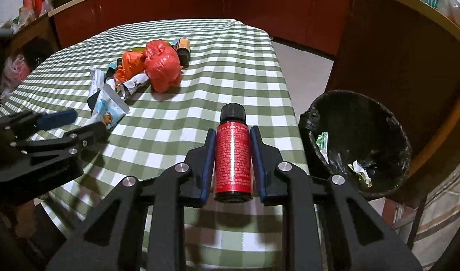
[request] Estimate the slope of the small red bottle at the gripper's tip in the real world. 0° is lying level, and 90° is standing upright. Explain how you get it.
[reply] Ends: upper (233,103); lower (233,202)
Axis, lower to upper (right, down, forward): [0.01, -0.83, 0.56]
Up: [-0.04, -0.61, -0.79]
Result: 3 deg
